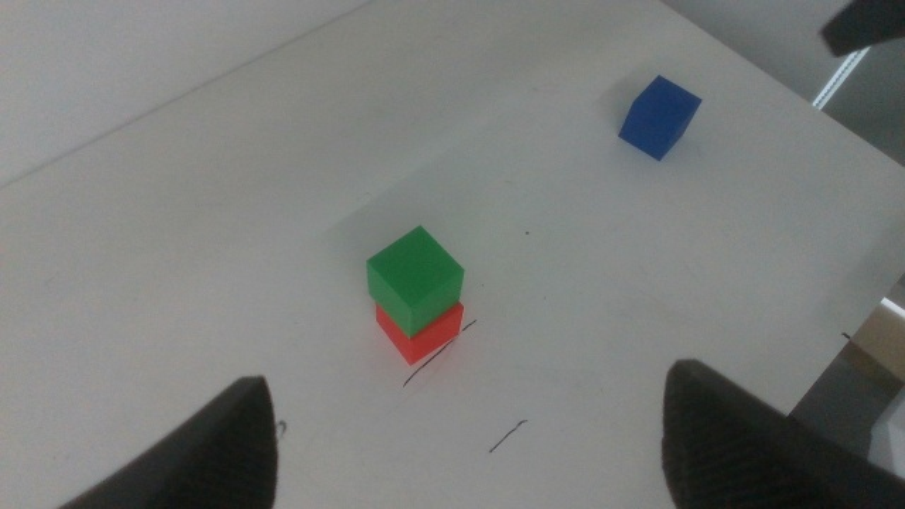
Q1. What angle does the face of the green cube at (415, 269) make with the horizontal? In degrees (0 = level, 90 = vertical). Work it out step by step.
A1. Normal (right, down, forward): (0.09, -0.39, -0.92)
Up: (0.04, -0.53, -0.84)
Result: 10 degrees

